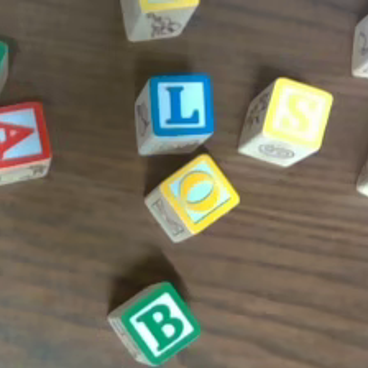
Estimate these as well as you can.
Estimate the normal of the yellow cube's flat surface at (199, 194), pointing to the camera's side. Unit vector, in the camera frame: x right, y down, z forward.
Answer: (0.31, -0.24, -0.92)
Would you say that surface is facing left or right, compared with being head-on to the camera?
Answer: Right.
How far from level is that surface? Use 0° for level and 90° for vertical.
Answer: 0 degrees.
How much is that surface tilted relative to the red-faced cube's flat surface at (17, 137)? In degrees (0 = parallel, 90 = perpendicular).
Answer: 0 degrees.
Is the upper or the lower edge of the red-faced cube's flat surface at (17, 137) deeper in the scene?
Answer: The upper edge.
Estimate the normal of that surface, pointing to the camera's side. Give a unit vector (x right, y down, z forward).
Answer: (0.31, -0.23, -0.92)
